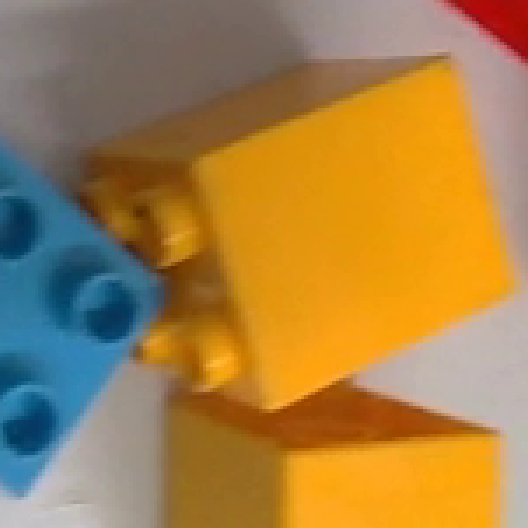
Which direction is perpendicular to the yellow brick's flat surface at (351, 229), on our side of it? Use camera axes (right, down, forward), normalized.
(0.51, 0.10, -0.86)
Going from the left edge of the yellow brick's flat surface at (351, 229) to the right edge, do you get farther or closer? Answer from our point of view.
Farther
